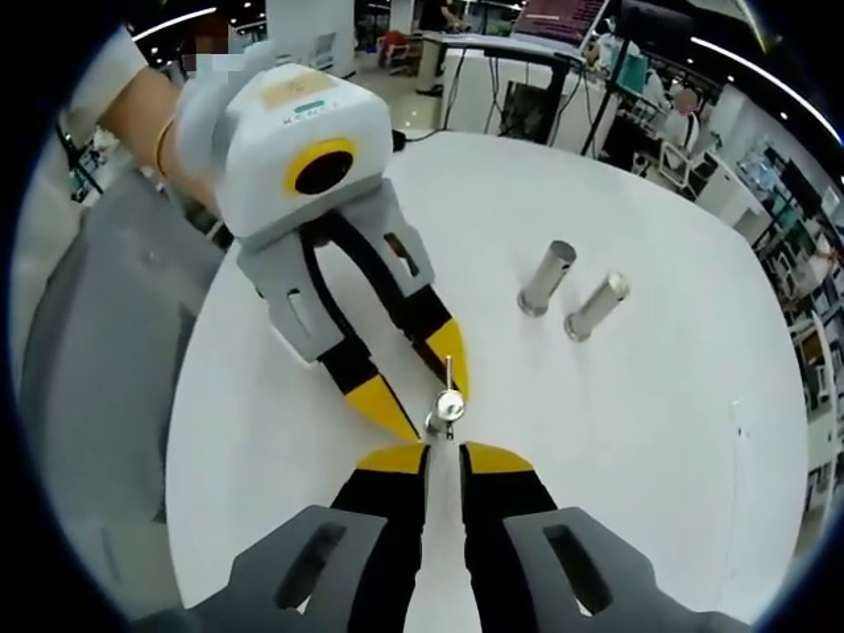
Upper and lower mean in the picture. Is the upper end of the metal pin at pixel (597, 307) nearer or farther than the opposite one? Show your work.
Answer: Ends: upper (624, 277); lower (569, 335)
Axis, lower to upper (right, down, forward): (0.05, -0.50, -0.86)
Result: nearer
